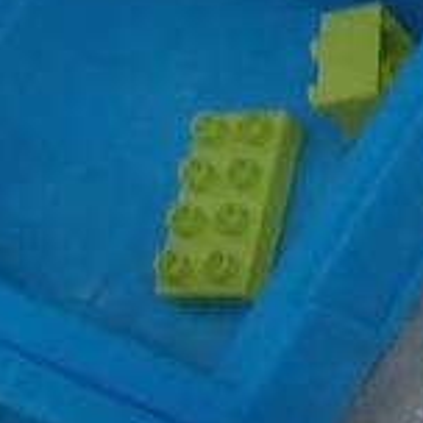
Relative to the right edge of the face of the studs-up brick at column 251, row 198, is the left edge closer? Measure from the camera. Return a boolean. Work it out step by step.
Normal (right, down, forward): [-0.57, -0.44, -0.70]
Result: false
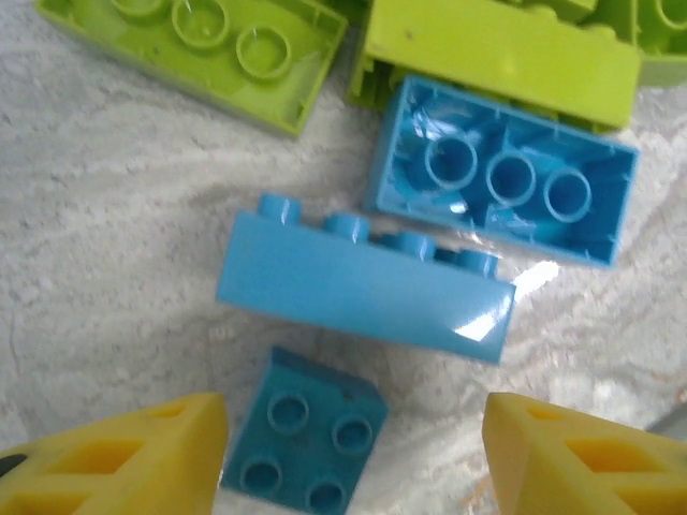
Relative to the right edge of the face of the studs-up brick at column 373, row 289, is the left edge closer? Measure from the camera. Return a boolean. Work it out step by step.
Normal (right, down, forward): [0.13, 0.06, -0.99]
Result: true
